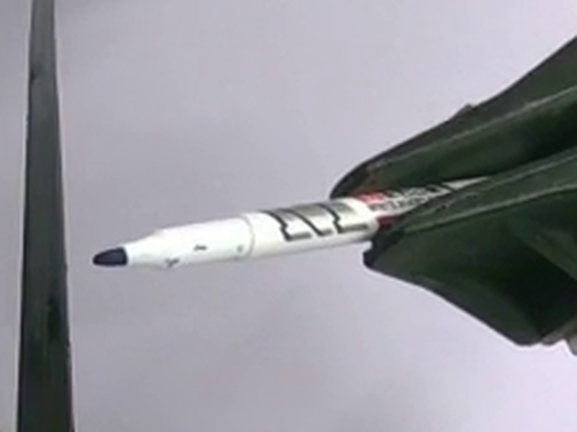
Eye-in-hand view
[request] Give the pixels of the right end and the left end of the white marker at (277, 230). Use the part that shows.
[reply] (473, 193) and (94, 265)
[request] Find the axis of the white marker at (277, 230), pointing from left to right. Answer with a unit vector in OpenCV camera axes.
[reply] (0.77, -0.12, 0.63)
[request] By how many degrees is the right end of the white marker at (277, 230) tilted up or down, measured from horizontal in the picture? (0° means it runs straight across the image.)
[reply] 11° up.
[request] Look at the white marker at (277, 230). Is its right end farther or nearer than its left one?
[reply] Farther.
